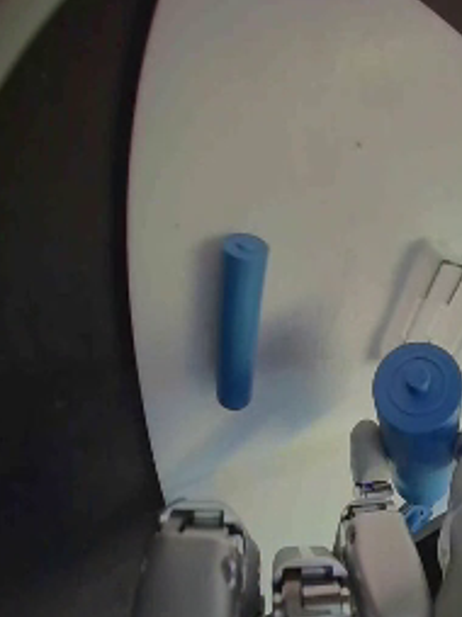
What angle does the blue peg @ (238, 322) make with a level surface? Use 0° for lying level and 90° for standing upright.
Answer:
2 degrees
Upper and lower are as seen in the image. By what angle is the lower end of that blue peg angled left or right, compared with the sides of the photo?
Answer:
4 degrees left
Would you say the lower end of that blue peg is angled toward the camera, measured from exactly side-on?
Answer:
no
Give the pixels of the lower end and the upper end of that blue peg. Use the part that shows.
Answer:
(234, 409) and (248, 234)
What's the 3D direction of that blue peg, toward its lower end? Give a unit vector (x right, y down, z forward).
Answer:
x=-0.05, y=0.86, z=0.51
